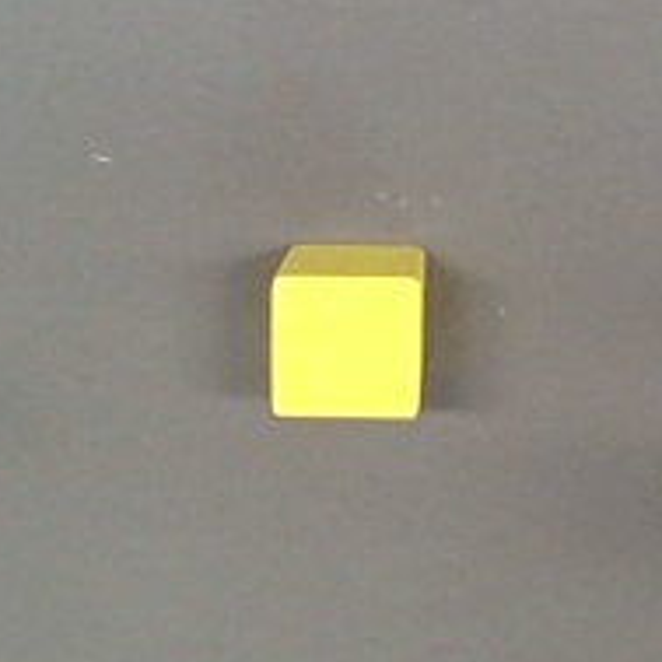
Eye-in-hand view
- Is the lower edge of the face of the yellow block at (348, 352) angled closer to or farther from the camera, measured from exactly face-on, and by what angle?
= Farther by 16 deg
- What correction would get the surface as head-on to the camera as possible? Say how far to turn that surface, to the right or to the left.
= Turn it right by 4 deg
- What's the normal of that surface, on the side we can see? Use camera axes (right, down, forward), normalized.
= (-0.08, 0.26, -0.96)
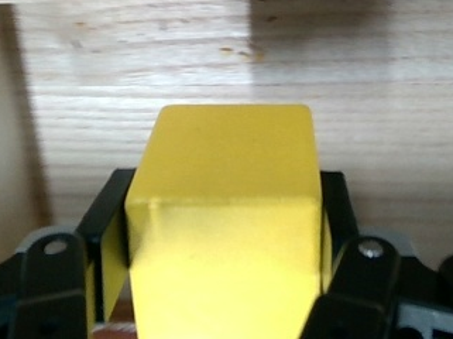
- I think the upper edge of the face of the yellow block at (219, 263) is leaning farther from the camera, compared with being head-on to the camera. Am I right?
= No
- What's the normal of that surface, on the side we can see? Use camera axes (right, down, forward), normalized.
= (-0.08, 0.54, -0.84)
